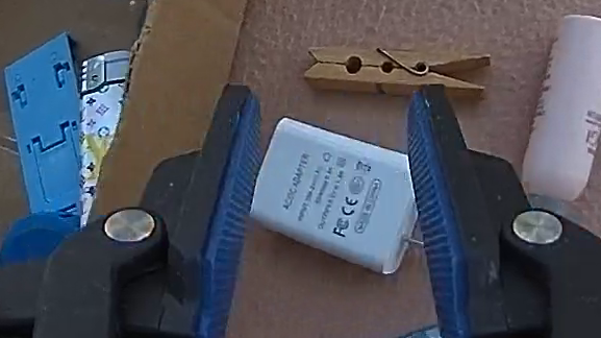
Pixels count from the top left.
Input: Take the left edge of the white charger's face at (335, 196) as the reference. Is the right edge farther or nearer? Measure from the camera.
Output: nearer
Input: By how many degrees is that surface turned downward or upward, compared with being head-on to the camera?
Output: upward by 4°
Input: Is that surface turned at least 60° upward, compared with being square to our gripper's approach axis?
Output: no
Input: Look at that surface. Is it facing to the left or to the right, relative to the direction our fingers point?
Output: to the left
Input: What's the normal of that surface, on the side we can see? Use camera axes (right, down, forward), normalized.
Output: [-0.34, -0.11, -0.93]
